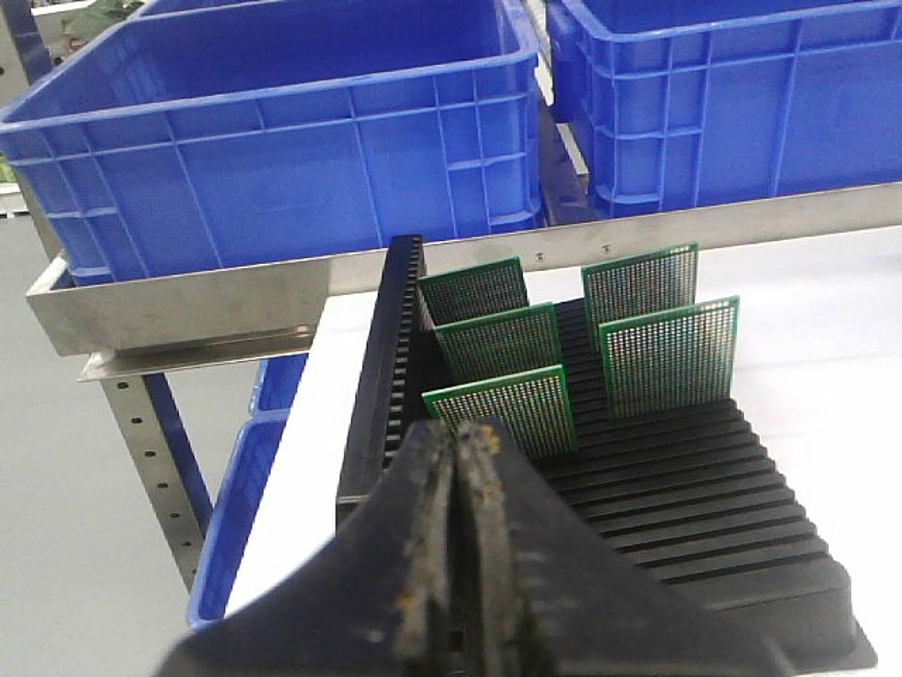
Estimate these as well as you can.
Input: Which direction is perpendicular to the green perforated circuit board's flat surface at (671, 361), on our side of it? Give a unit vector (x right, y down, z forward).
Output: (0.15, 0.70, -0.70)
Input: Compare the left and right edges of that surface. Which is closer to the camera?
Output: left
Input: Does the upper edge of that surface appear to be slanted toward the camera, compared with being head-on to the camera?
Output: yes
